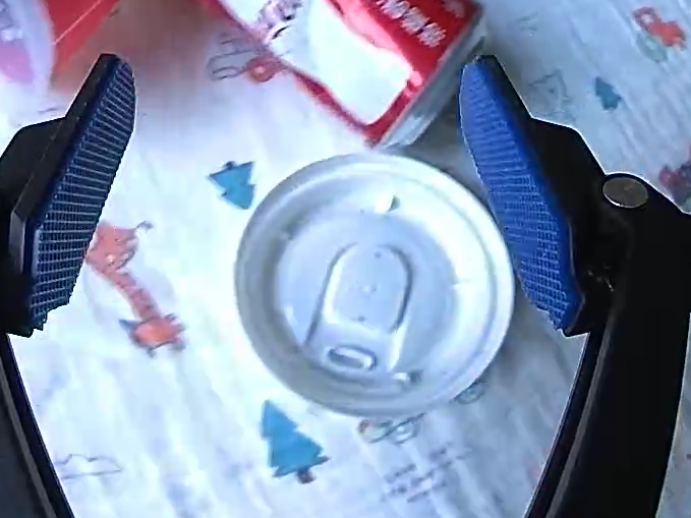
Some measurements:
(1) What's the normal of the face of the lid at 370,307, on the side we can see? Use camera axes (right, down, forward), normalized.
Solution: x=0.22, y=-0.21, z=-0.95
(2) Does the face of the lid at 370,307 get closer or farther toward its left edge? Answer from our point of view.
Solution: Closer
